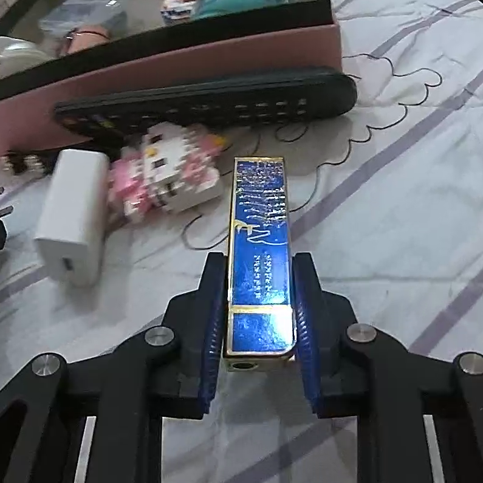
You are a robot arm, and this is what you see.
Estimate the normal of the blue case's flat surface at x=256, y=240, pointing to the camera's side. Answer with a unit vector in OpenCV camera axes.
x=0.00, y=-0.56, z=-0.83
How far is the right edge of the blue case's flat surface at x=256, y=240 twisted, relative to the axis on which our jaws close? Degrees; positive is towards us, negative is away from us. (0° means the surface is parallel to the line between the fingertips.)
-2
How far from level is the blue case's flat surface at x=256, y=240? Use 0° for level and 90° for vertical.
13°
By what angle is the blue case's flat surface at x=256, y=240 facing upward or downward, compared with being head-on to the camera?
34° up
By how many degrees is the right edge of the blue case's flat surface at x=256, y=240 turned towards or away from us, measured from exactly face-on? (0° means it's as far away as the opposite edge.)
2° away
